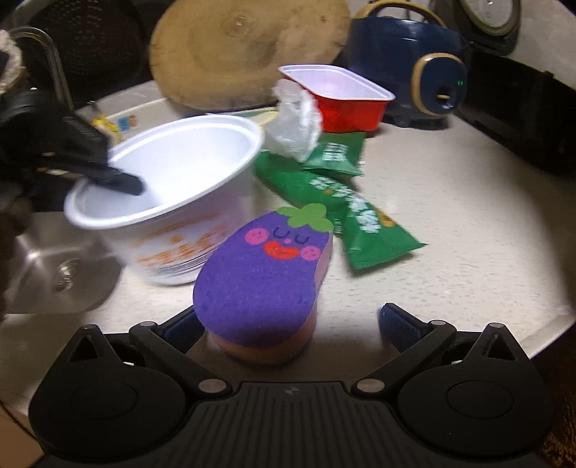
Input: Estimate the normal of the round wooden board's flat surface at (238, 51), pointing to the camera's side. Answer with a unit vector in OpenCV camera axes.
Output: [-0.02, 0.43, -0.90]
